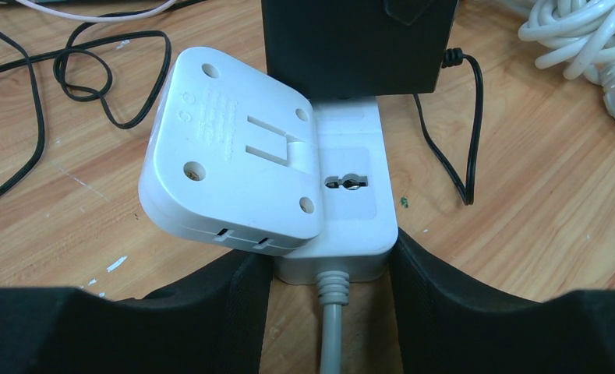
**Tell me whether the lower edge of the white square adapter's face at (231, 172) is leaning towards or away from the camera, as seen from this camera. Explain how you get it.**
Normal (right, down, forward): [0.56, -0.47, -0.68]
Result: Towards the camera.

